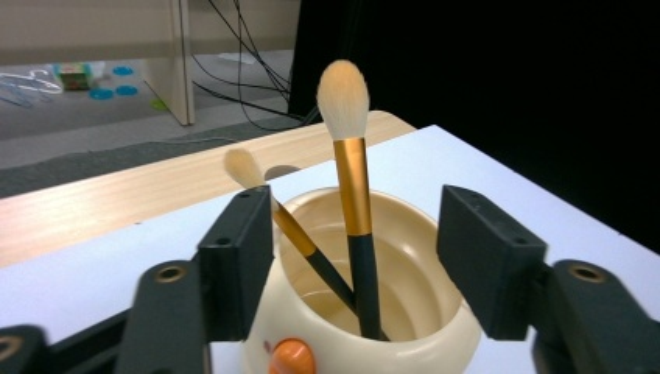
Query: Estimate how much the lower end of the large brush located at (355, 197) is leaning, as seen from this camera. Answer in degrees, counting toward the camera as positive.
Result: -8
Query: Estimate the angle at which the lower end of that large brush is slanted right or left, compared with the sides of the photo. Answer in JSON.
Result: {"direction": "right", "degrees": 6}
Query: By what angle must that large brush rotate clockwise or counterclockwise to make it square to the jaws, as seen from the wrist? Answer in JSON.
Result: {"turn": "clockwise", "degrees": 7}
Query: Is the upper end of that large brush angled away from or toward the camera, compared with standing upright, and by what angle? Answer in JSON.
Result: {"direction": "away", "degrees": 32}
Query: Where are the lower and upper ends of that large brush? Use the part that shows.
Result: (370, 339) and (339, 59)
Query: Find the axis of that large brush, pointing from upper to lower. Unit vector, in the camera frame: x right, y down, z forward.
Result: [0.12, 0.99, 0.07]
